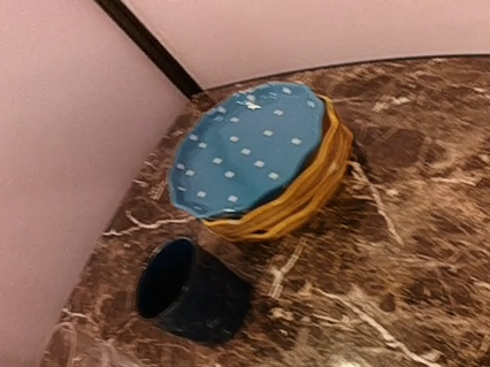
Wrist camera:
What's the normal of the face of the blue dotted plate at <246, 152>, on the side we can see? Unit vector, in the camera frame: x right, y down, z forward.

(-0.50, -0.56, -0.65)

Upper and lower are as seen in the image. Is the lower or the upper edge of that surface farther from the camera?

upper

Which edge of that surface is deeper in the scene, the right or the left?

left

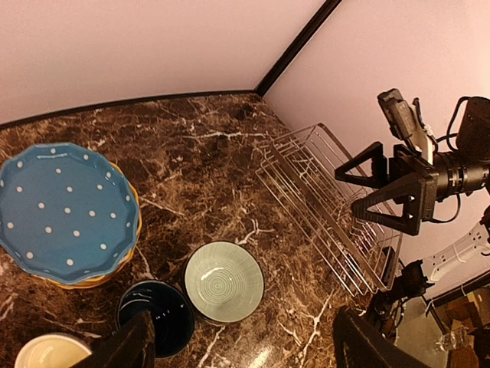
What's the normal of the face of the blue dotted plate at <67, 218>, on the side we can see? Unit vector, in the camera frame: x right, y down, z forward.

(0.62, -0.57, -0.54)

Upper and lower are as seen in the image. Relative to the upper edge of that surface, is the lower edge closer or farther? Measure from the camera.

closer

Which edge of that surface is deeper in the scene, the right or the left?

right

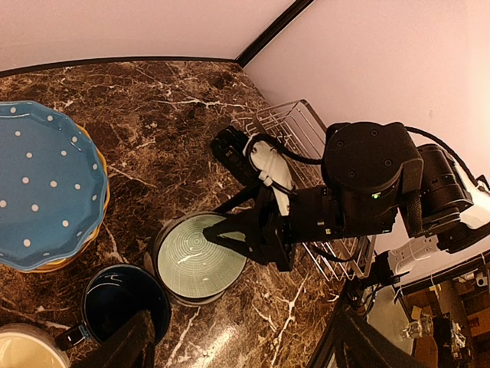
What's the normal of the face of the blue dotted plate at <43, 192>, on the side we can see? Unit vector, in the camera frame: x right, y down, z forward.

(0.71, -0.48, -0.51)

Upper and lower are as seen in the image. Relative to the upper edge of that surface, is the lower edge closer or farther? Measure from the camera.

closer

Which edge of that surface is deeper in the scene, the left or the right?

right

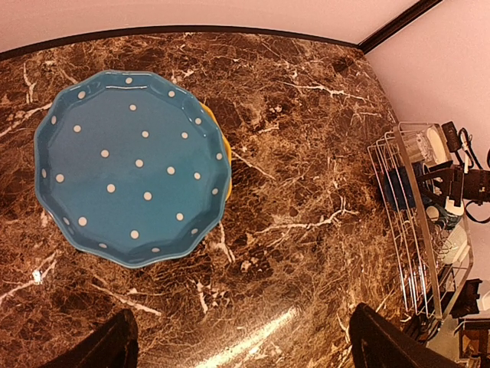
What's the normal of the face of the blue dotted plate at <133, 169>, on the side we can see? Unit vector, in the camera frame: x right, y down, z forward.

(0.58, -0.27, -0.77)

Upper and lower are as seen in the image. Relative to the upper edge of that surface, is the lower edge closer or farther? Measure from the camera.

closer

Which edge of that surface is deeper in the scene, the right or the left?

right

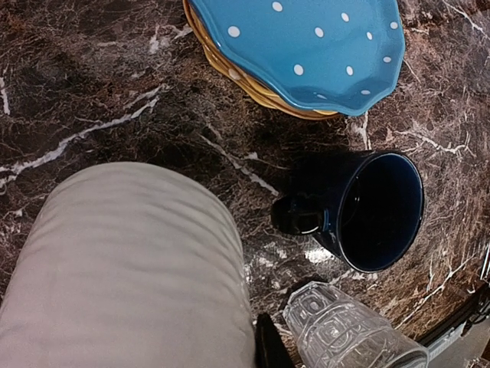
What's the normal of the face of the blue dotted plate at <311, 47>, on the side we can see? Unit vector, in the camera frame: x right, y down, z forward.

(0.39, 0.11, -0.91)

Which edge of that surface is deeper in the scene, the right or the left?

right

